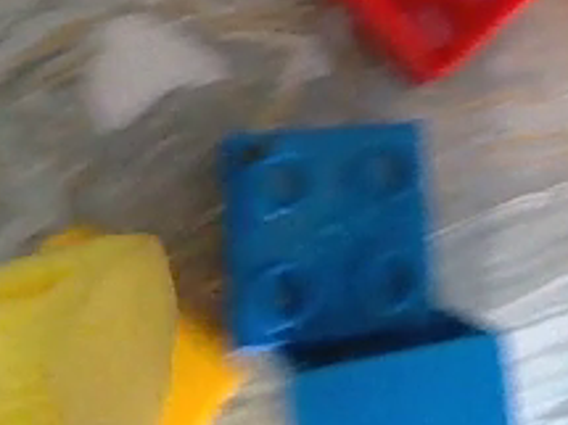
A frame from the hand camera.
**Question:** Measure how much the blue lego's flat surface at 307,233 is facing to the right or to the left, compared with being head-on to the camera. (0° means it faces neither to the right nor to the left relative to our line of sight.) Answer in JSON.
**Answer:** {"direction": "right", "degrees": 10}

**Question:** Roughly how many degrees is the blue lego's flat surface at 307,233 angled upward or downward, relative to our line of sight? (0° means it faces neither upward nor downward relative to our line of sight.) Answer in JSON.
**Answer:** {"direction": "up", "degrees": 1}

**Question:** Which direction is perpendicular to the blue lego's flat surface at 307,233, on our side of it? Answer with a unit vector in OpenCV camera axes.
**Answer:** (0.16, -0.03, -0.99)

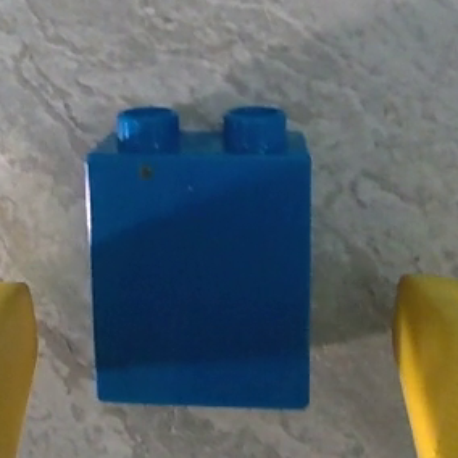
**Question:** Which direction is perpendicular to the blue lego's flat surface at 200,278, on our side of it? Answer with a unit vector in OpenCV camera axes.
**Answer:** (-0.03, 0.37, -0.93)

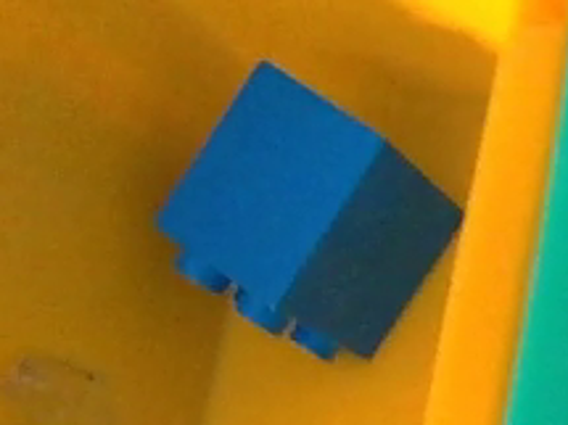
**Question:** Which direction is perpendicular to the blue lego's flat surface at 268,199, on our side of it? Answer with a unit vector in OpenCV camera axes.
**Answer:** (-0.53, -0.35, -0.77)

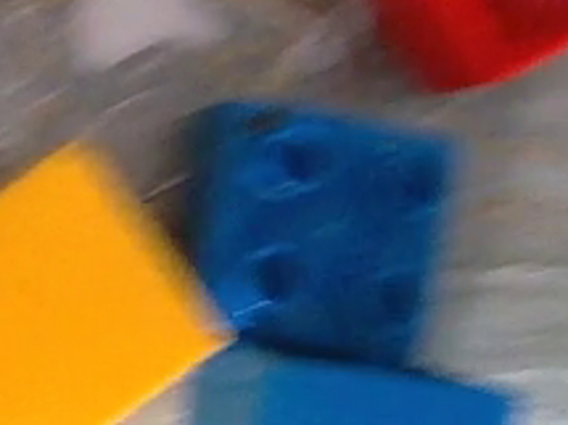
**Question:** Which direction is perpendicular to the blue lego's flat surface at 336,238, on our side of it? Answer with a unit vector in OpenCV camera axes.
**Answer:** (0.38, -0.07, -0.92)

